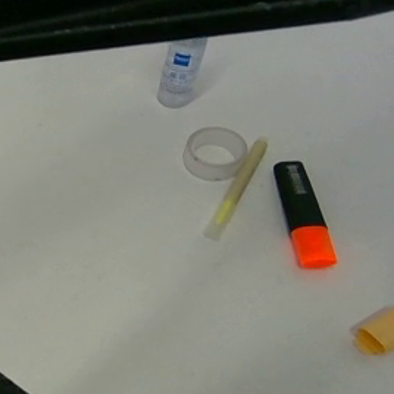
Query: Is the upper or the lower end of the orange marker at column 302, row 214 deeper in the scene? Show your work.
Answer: Ends: upper column 284, row 160; lower column 319, row 268
Axis, lower to upper (right, down, forward): x=-0.18, y=-0.81, z=0.56
Result: the upper end
